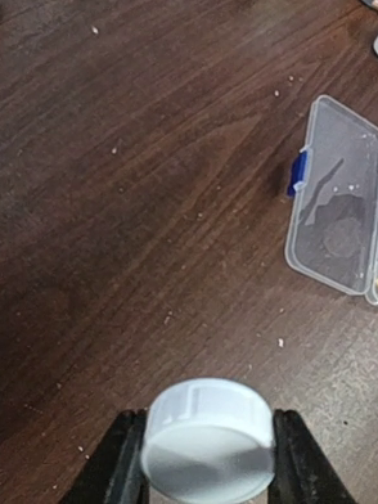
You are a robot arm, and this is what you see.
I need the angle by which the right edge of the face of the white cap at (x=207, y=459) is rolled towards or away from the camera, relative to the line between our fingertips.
1° towards
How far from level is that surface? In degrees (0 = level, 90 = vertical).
38°
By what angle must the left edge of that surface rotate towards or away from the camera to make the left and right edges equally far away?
turn it 2° towards the camera
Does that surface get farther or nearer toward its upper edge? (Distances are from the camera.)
nearer
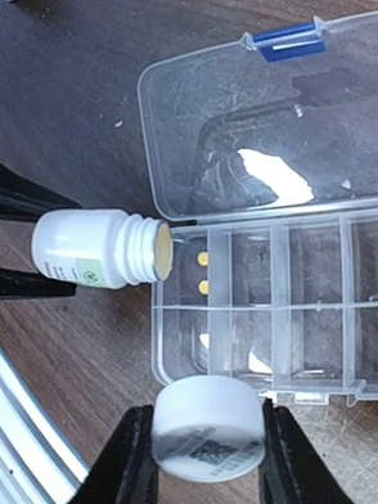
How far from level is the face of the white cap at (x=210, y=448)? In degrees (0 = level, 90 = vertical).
46°
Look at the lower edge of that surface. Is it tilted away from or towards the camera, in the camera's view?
away
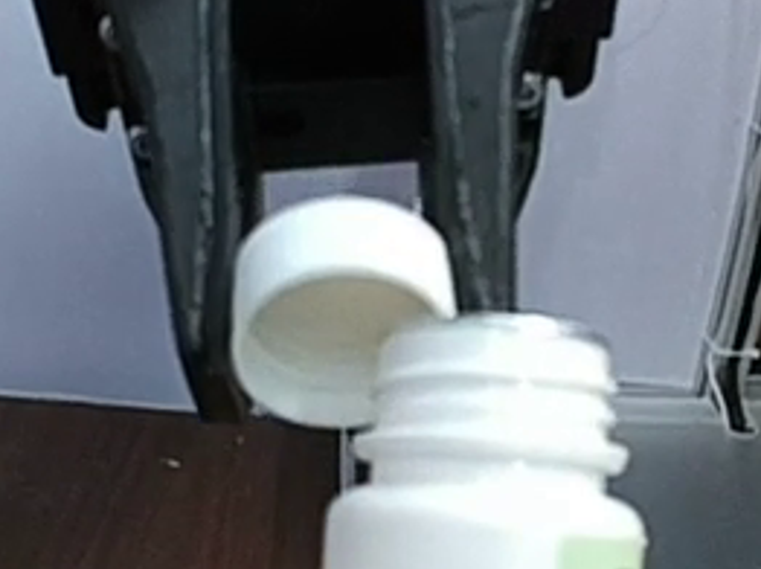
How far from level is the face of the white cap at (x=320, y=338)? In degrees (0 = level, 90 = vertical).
71°
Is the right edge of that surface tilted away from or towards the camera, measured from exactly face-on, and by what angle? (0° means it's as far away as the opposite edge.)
3° away
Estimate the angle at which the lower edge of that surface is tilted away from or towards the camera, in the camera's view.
45° away
